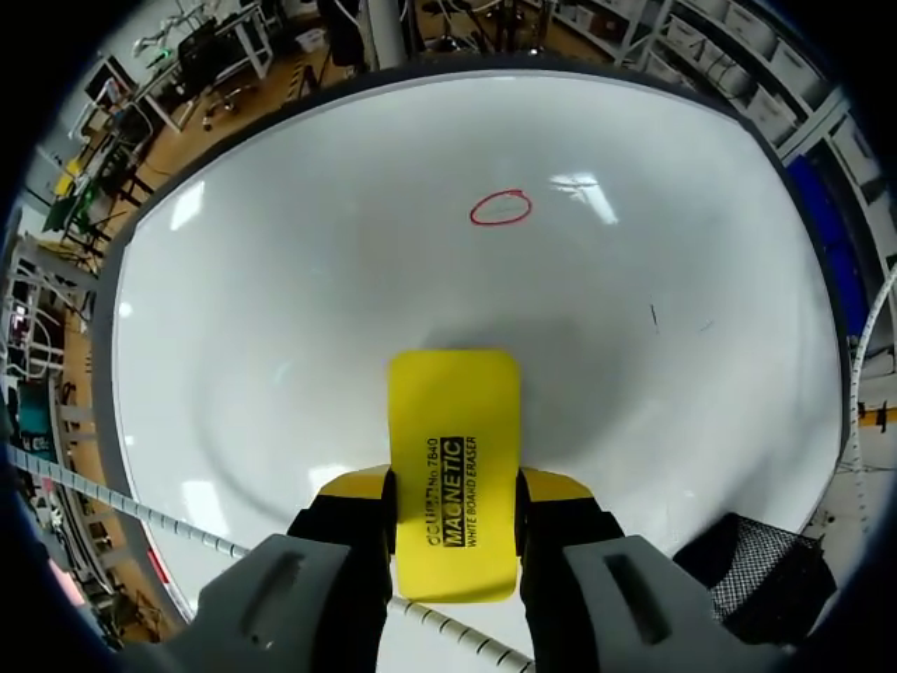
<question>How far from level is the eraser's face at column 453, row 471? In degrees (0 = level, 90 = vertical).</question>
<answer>5°</answer>
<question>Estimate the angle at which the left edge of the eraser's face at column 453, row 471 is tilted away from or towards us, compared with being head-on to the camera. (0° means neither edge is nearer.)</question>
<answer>0°</answer>
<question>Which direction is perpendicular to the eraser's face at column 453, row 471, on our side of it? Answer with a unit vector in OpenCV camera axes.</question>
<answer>x=-0.02, y=-0.26, z=-0.97</answer>
